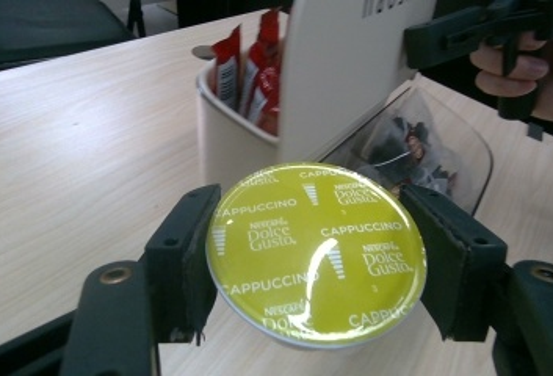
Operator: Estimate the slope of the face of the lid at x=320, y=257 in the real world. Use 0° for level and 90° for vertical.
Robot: 10 degrees
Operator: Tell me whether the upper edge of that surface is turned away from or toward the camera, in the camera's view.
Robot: Away from the camera
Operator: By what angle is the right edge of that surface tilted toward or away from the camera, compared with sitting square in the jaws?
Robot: Away from the camera by 2 degrees
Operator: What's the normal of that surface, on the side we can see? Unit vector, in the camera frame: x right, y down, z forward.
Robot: [0.03, -0.60, -0.80]
